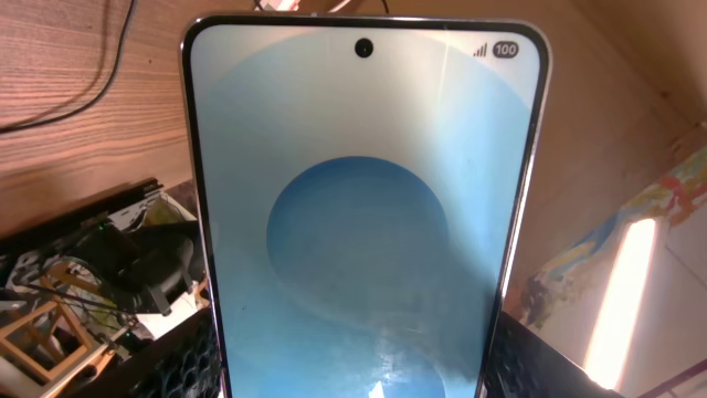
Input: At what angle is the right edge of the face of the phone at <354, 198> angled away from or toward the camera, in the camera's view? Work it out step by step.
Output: Normal (right, down, forward): (-0.04, 0.34, -0.94)
Result: Toward by 3°.
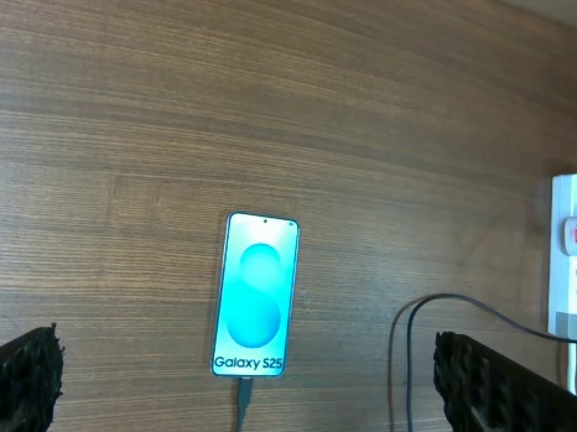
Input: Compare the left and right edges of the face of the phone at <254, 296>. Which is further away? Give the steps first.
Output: Normal (right, down, forward): (0.37, -0.05, -0.93)
Result: Right.
